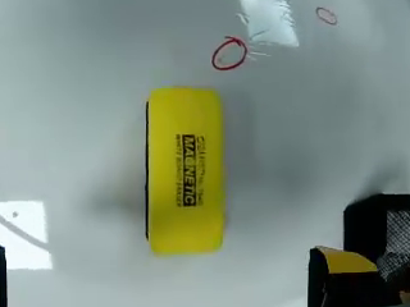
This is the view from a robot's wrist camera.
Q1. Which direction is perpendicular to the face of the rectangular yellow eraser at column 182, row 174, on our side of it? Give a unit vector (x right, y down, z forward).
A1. (0.27, -0.09, -0.96)

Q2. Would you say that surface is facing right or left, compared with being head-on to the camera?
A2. right

